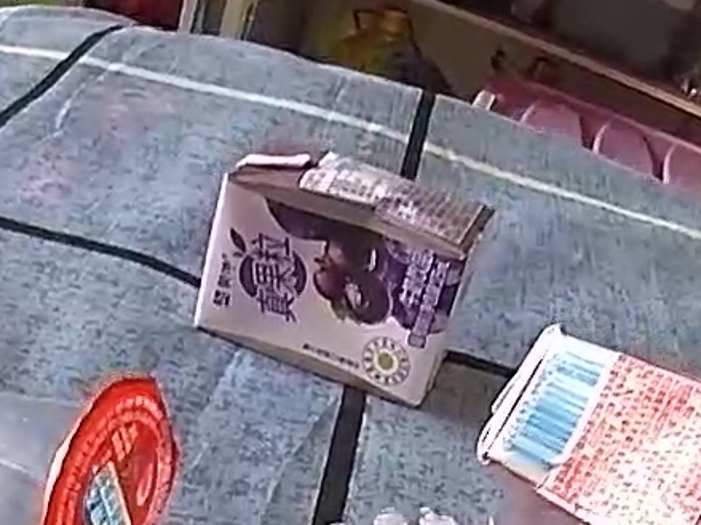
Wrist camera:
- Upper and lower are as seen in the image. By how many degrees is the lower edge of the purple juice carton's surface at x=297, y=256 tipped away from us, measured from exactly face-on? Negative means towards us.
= 21
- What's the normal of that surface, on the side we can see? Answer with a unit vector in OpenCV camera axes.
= (-0.16, 0.36, -0.92)
